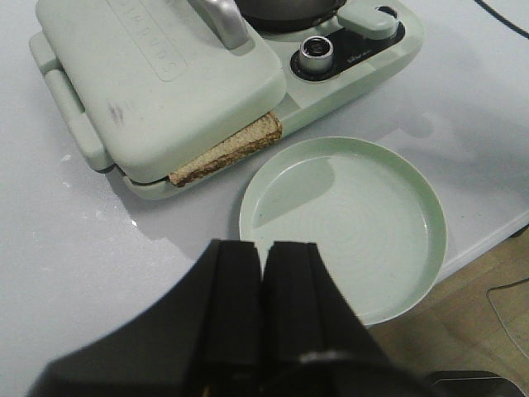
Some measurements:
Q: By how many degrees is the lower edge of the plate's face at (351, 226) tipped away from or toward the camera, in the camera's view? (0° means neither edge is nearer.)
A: 23° toward
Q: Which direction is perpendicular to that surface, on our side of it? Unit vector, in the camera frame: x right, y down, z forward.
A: (-0.05, -0.45, -0.89)
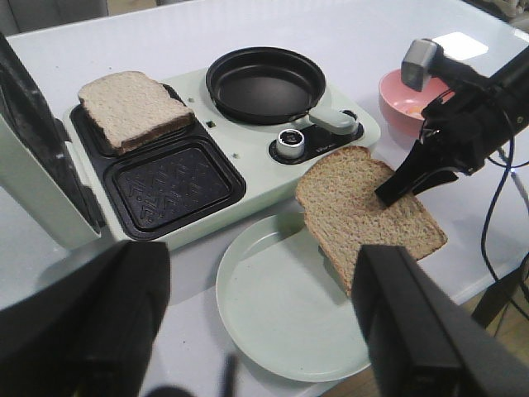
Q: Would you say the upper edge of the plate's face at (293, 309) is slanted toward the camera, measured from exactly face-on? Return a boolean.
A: false
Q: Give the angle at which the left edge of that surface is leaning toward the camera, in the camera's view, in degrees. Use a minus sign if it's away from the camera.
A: 6
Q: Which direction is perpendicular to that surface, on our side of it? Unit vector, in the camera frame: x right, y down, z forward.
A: (0.05, -0.64, -0.77)
